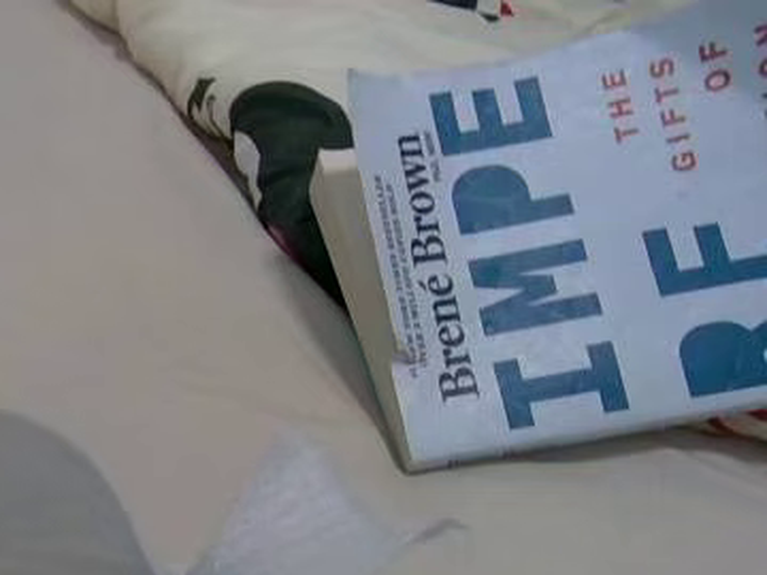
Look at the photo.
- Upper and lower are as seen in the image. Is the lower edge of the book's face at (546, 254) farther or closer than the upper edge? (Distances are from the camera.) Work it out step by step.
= Normal (right, down, forward): x=0.22, y=-0.37, z=-0.90
Result: Closer.
